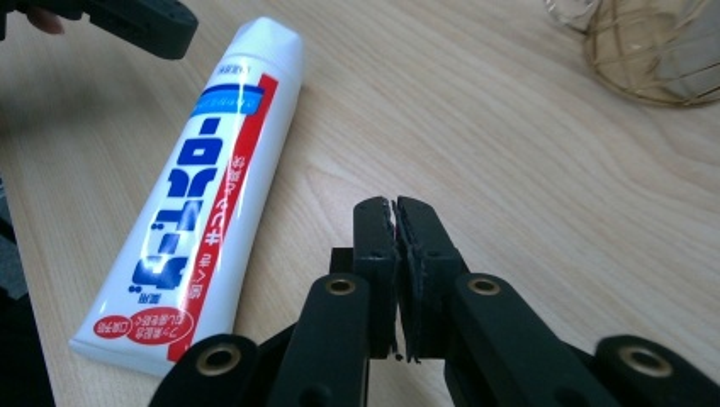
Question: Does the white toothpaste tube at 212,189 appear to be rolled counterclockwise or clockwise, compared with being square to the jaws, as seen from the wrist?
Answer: CW

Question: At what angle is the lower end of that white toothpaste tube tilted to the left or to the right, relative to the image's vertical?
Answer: 22 degrees left

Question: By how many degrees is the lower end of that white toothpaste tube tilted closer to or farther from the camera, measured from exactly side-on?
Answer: 16 degrees closer

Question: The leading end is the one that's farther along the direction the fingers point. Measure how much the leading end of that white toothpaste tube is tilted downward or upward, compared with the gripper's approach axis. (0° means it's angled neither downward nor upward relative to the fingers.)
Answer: 54 degrees up

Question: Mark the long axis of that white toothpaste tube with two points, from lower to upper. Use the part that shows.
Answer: 138,371 and 281,25

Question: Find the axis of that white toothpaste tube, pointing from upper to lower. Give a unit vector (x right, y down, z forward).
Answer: x=-0.25, y=0.92, z=-0.31

